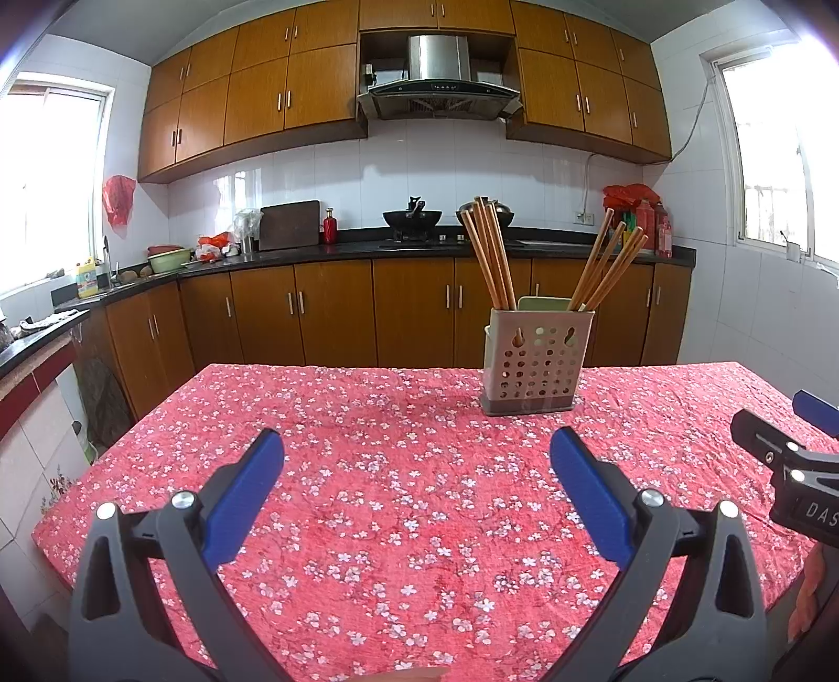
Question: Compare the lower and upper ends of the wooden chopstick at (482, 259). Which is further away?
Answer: lower

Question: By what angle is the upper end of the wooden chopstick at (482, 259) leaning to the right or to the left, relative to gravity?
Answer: left by 20 deg

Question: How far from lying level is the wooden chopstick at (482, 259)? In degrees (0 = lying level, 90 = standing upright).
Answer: 60 deg

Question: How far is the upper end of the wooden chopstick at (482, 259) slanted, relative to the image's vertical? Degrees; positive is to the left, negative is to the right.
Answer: 19

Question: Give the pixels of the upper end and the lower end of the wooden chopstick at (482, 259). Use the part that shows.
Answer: (464, 210) and (498, 309)

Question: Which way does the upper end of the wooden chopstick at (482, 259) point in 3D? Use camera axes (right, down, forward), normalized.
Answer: x=-0.38, y=-0.70, z=-0.60

